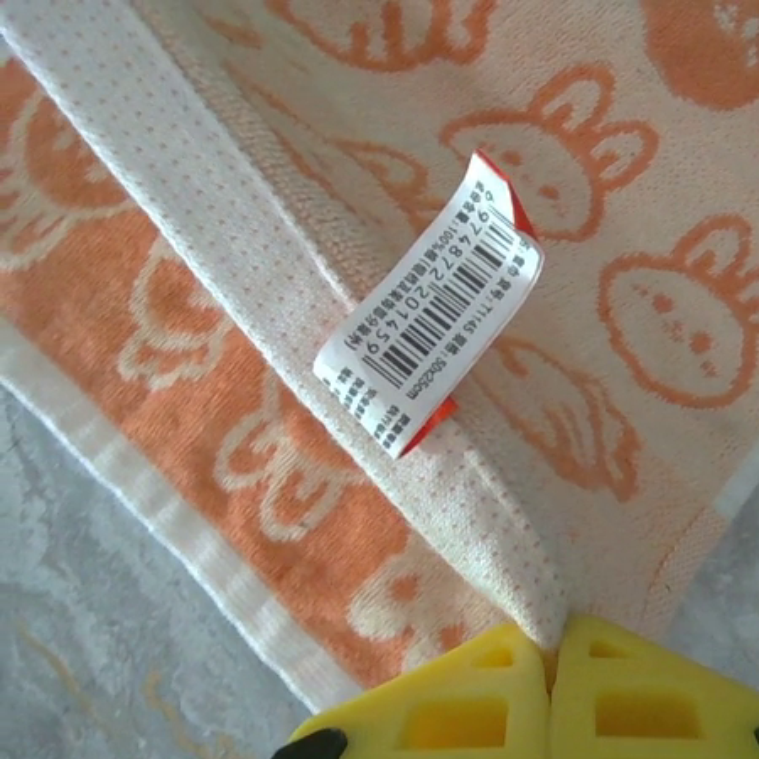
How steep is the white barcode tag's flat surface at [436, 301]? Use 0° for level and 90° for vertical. 9 degrees.
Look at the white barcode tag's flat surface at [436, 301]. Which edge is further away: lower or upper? Upper.
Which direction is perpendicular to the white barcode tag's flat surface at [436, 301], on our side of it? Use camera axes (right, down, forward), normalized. [-0.09, -0.21, -0.97]
